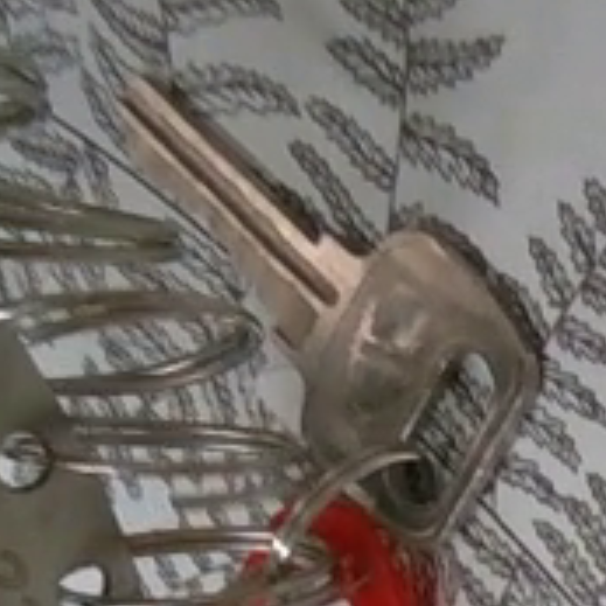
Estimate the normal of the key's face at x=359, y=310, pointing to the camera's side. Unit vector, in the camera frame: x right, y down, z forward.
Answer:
x=-0.73, y=-0.01, z=-0.69
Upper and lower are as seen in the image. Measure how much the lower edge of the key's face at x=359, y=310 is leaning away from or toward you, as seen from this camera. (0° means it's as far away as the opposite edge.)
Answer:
toward me by 1°
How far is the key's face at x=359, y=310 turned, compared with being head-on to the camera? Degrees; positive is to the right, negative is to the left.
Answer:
-45
